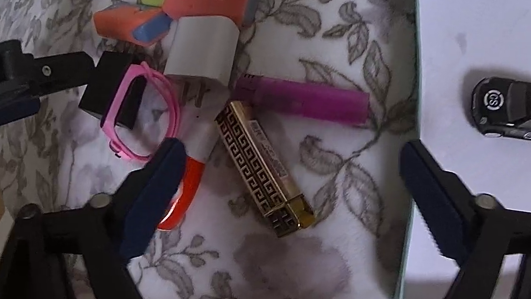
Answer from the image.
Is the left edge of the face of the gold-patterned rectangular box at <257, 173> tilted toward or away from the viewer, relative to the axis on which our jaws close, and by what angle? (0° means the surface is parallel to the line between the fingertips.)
Away from the viewer by 33°
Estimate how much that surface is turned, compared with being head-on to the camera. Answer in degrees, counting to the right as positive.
-40
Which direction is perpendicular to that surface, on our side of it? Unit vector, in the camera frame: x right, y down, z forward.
x=-0.61, y=0.12, z=-0.78
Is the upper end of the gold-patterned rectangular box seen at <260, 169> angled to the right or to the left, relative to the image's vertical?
To the left
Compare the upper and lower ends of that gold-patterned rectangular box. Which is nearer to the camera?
The lower end
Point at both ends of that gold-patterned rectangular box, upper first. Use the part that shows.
<226, 103> and <297, 232>
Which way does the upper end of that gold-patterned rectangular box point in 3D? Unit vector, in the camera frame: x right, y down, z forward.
x=-0.46, y=-0.86, z=0.22
